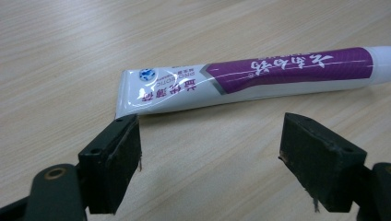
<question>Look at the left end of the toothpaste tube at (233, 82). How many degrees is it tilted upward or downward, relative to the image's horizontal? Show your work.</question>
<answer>Ends: left (113, 96); right (390, 64)
Result: downward by 7 deg</answer>
